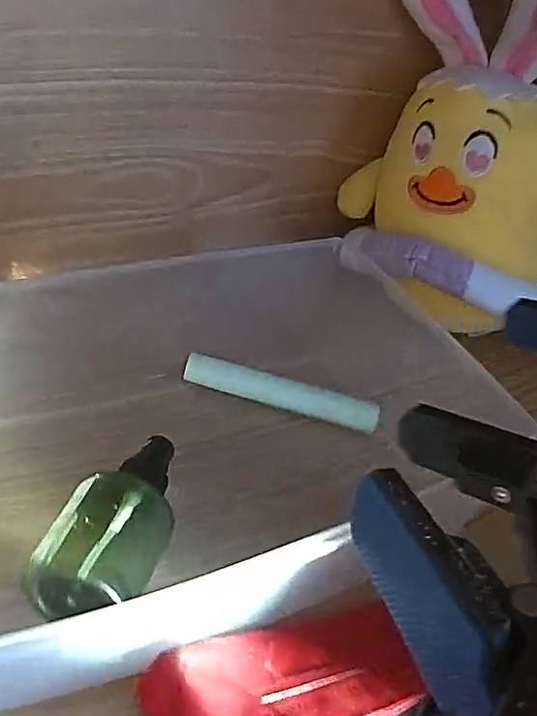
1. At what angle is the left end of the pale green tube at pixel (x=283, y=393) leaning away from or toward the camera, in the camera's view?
5 degrees toward
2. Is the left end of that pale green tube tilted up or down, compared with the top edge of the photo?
up
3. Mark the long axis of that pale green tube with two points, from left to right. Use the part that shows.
(x=184, y=365) and (x=382, y=421)
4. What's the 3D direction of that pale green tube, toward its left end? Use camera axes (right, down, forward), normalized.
(-0.96, -0.27, -0.04)
